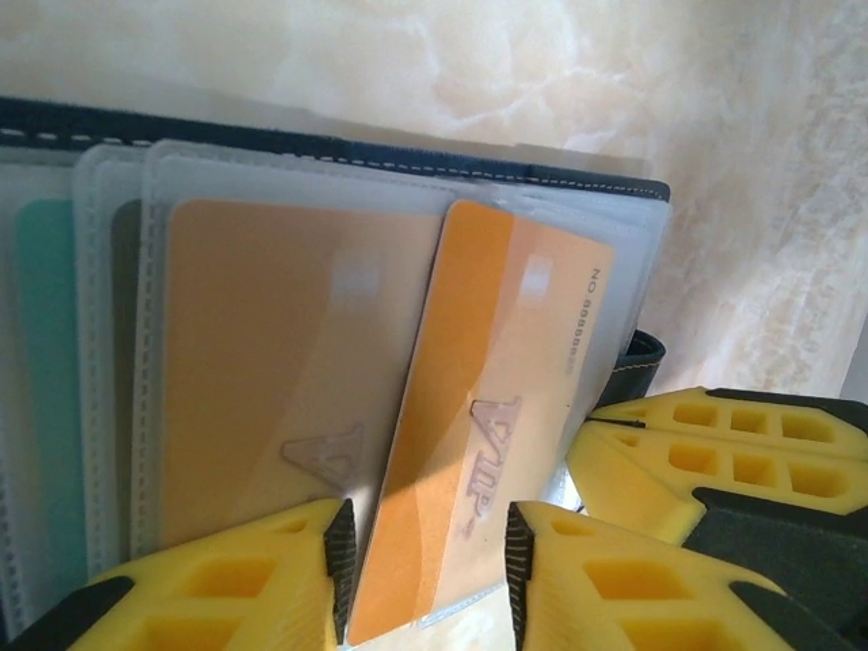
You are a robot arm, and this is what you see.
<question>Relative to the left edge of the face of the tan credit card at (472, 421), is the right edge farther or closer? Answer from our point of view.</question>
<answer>Farther.</answer>
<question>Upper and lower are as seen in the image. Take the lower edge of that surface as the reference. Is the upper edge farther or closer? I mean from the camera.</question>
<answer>Closer.</answer>
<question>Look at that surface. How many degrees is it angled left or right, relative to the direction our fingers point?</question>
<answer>41 degrees right.</answer>
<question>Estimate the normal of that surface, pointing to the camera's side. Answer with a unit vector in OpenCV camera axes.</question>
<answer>x=0.66, y=0.30, z=-0.69</answer>
